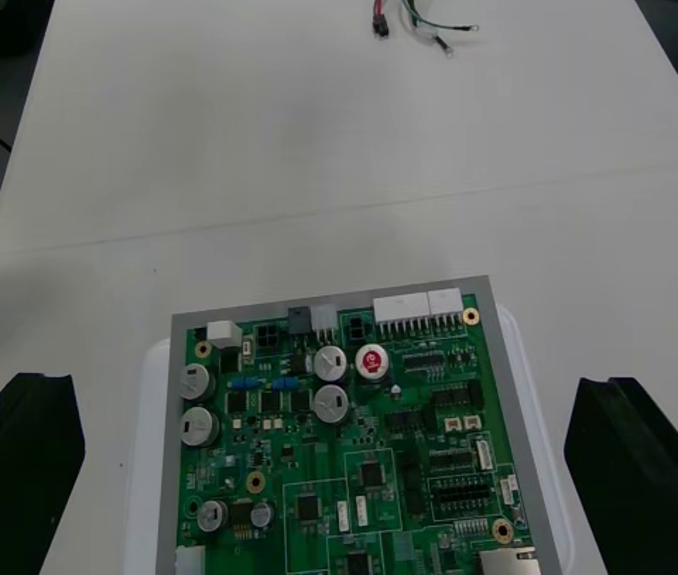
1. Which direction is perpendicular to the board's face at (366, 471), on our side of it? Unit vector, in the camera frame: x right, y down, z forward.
(-0.11, -0.25, -0.96)
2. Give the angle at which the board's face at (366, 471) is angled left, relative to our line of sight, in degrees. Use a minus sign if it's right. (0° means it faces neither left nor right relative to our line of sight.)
4
